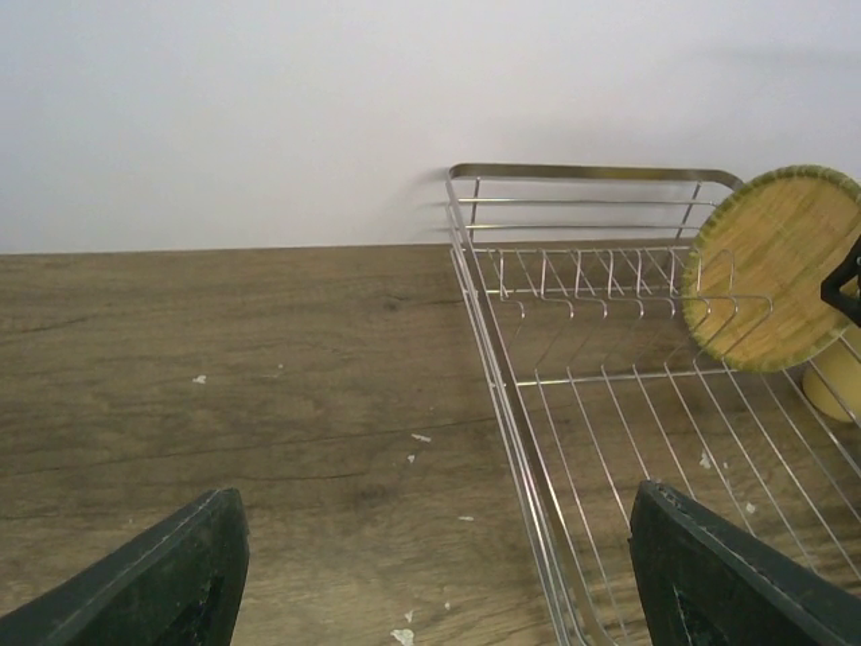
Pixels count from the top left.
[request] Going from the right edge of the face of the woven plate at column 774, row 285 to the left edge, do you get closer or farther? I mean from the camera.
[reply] Farther
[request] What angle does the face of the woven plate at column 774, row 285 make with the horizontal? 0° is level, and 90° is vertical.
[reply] 72 degrees
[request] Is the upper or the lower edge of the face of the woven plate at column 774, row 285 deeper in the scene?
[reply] Upper
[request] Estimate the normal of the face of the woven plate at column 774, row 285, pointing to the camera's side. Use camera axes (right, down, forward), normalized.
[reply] (-0.91, -0.24, -0.34)
